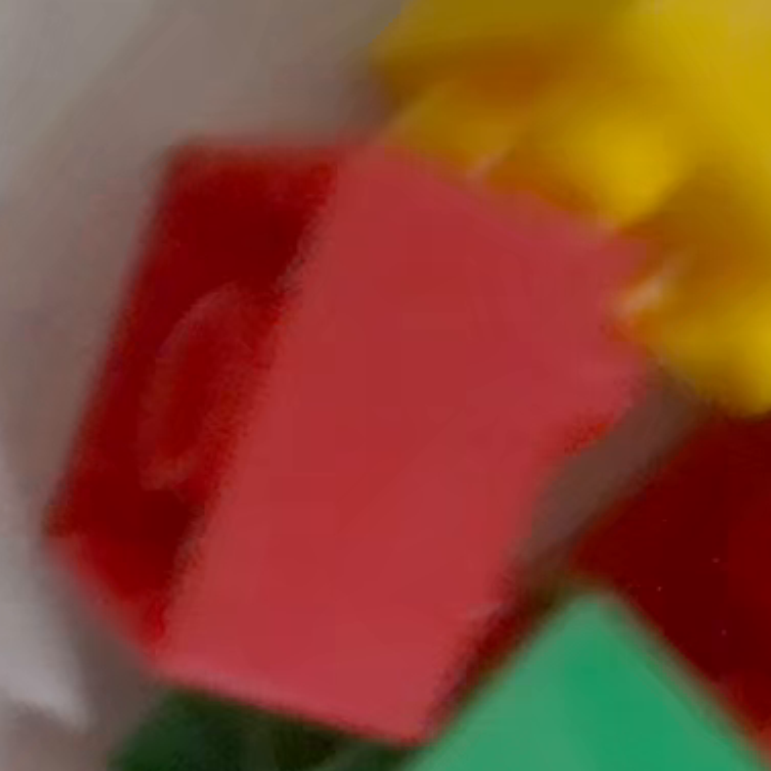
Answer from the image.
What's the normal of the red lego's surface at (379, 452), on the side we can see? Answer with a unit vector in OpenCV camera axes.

[0.41, 0.12, -0.91]

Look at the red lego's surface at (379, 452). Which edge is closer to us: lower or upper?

upper

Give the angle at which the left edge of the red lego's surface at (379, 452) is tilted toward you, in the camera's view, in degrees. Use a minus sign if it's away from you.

24

